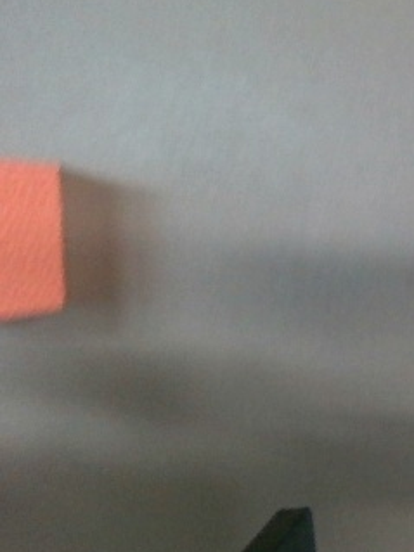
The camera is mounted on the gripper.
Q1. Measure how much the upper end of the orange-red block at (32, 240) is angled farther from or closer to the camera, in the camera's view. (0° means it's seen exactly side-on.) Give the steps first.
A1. Ends: upper (32, 161); lower (31, 318)
Axis, lower to upper (right, down, forward): x=0.00, y=-1.00, z=0.01
Result: Farther from the camera by 3 deg

